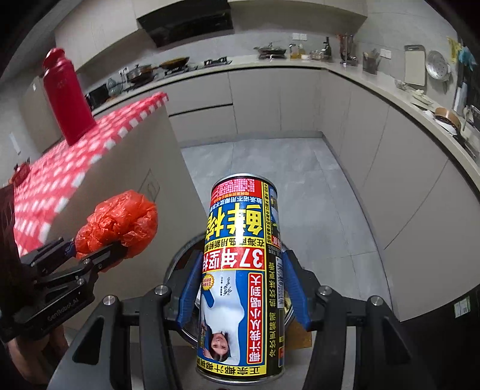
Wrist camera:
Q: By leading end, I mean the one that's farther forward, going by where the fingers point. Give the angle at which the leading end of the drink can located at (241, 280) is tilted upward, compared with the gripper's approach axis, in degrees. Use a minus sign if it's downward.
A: 45
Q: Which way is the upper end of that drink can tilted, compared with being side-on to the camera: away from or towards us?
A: away from us
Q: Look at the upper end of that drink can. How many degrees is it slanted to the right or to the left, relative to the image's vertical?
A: 2° to the right
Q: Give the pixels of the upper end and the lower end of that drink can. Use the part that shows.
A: (244, 173) and (238, 384)
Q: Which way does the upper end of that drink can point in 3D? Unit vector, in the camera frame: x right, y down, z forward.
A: x=0.03, y=-0.84, z=0.55
